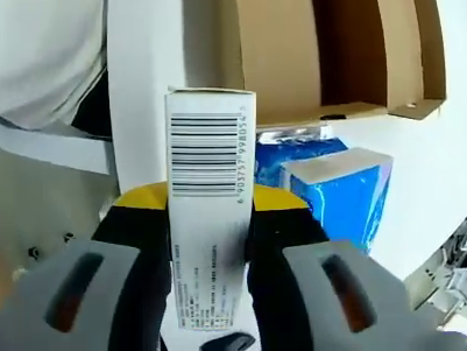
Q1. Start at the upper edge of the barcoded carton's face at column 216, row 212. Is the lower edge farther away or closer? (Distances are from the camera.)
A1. farther away

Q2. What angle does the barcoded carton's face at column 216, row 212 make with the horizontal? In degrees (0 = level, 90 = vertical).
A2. 7°

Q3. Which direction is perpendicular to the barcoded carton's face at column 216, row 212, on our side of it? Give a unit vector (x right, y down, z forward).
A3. x=0.13, y=0.31, z=-0.94

